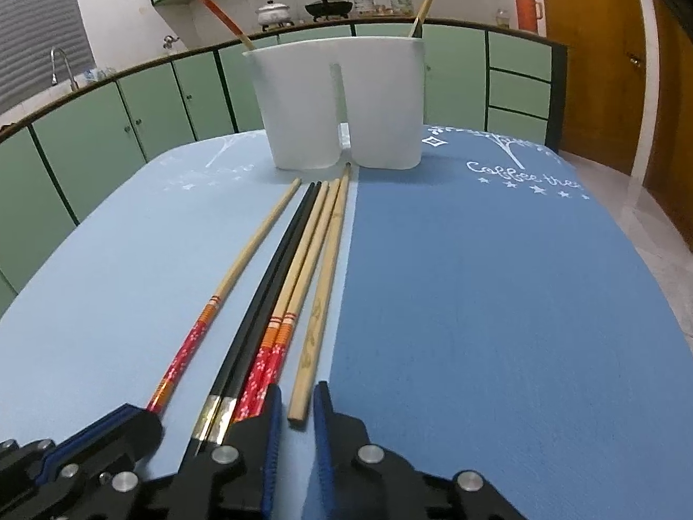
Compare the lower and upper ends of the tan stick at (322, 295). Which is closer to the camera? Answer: lower
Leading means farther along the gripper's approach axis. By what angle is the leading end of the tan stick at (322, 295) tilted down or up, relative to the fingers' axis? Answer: 35 deg up
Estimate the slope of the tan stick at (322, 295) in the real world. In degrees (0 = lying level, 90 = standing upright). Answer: 0 deg
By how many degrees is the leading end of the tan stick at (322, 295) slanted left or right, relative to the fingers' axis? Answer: 14 deg right
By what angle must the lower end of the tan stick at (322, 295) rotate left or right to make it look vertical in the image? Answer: turn it 12 deg right
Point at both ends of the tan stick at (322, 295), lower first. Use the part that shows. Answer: (294, 425) and (348, 164)
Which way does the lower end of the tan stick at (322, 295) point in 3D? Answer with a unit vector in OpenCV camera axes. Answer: [-0.09, 0.63, -0.77]
